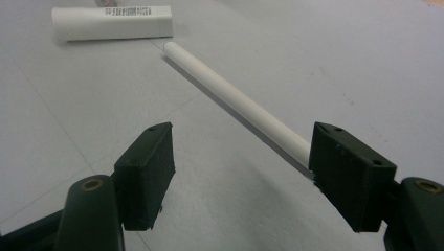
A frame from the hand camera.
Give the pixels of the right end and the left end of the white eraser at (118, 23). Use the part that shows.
(172, 22) and (54, 24)
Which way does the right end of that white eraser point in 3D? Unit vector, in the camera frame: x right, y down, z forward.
[0.97, -0.11, 0.22]
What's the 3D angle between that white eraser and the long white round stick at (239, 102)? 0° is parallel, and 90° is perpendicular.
58°
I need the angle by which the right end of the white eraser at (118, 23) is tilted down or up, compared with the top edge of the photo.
1° up
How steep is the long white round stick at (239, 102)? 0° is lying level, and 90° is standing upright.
0°
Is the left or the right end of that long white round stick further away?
Left
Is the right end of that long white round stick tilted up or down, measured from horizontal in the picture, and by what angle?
38° down
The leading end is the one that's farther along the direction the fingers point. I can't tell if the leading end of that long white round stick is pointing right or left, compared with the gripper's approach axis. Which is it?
Left
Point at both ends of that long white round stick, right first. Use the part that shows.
(313, 160) and (165, 44)
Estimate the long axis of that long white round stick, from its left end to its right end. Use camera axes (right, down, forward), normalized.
[0.70, 0.61, -0.37]
